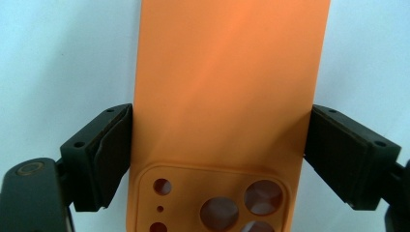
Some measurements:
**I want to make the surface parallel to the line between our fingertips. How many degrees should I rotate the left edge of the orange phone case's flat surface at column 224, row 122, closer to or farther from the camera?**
0 degrees

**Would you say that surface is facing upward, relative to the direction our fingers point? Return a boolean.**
true

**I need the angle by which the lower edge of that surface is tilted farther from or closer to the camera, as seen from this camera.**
7 degrees farther

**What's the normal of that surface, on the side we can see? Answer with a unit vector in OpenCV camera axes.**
(0.01, 0.09, -1.00)

